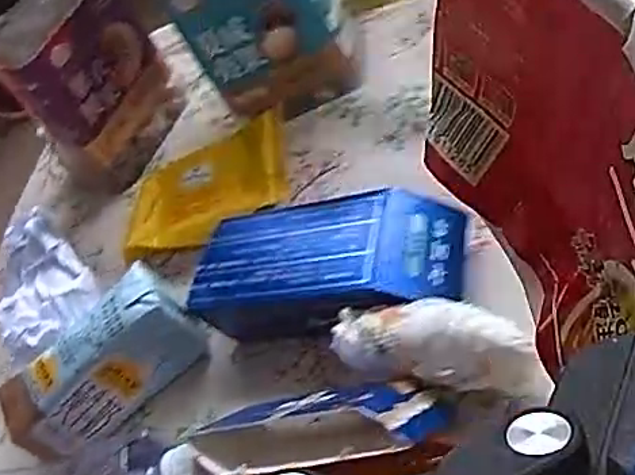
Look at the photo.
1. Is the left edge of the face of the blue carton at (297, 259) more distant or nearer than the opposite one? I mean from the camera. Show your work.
Normal (right, down, forward): [-0.47, -0.59, -0.66]
Result: More distant
